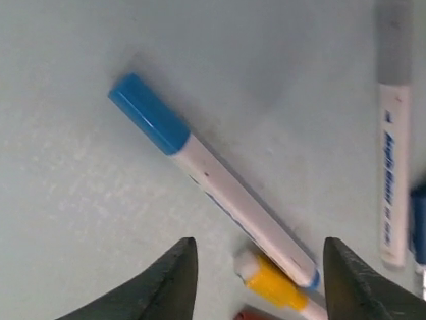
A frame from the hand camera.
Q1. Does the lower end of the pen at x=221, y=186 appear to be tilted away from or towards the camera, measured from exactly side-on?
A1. Away from the camera.

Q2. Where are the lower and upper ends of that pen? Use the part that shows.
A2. x=318, y=284 and x=119, y=83

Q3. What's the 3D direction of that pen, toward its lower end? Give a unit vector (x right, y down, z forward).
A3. (0.64, 0.67, 0.39)

